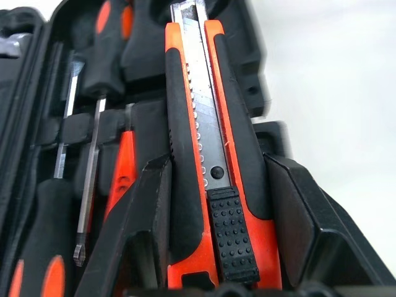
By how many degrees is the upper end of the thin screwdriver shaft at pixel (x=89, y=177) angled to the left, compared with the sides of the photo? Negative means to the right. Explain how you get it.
Ends: upper (x=100, y=95); lower (x=78, y=266)
Result: -7
